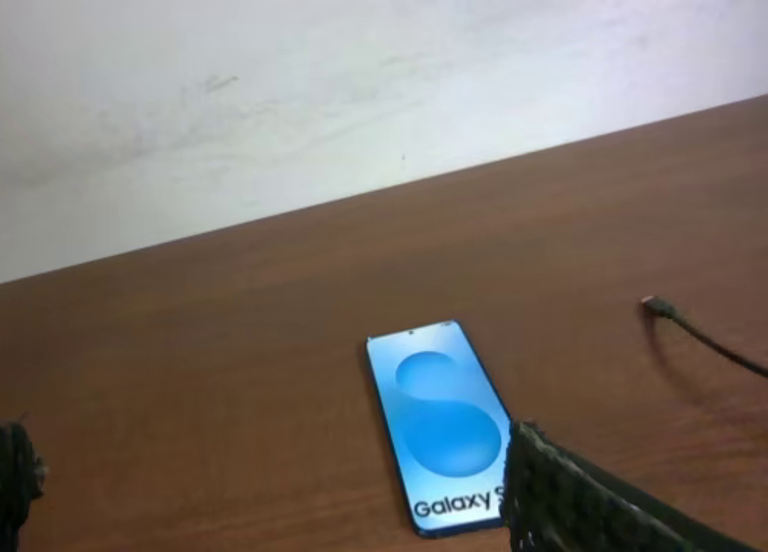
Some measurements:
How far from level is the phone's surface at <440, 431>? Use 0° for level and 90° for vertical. 1 degree
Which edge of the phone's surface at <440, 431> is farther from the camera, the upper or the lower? the upper edge
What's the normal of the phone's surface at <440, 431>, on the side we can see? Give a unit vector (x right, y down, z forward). [-0.14, -0.80, -0.58]
